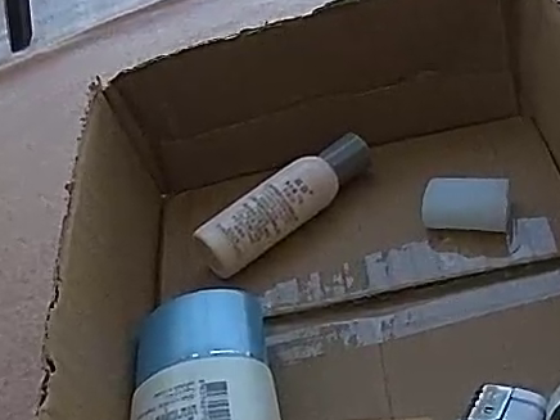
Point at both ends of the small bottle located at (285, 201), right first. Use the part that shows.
(365, 143) and (206, 260)
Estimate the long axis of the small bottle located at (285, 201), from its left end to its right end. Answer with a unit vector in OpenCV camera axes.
x=0.74, y=-0.56, z=0.37
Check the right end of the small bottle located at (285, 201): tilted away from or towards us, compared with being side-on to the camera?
away
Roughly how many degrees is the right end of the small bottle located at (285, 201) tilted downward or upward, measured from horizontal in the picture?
36° up
